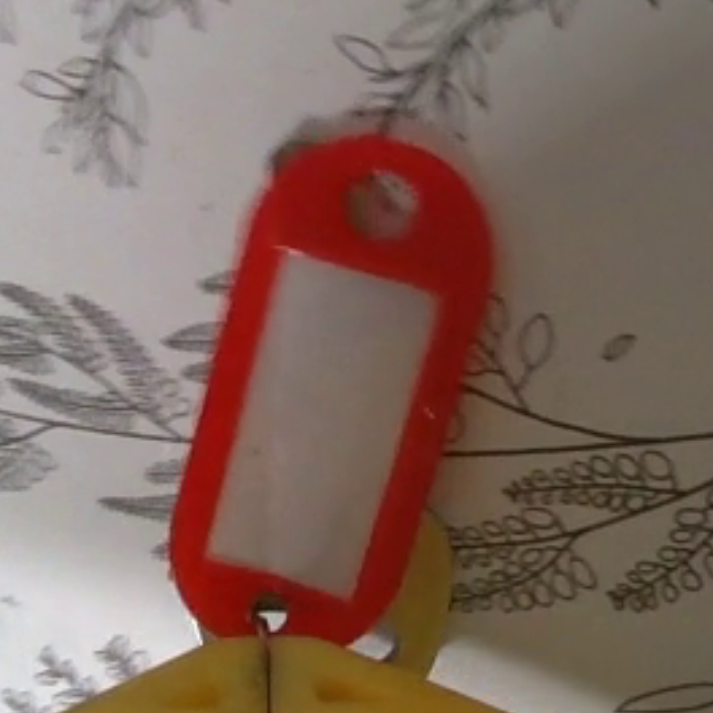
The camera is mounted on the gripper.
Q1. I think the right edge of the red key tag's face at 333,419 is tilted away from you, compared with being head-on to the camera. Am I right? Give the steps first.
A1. Normal (right, down, forward): x=-0.26, y=0.21, z=-0.94
Result: No.

